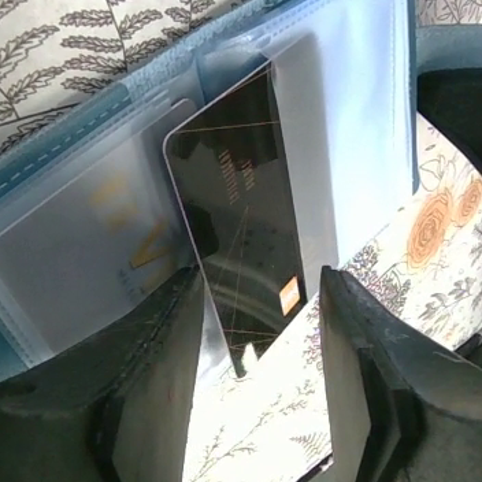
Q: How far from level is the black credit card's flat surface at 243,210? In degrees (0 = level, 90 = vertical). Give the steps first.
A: Normal (right, down, forward): [0.72, 0.35, -0.60]
Up: [0.70, 0.38, -0.61]
Result: 2 degrees.
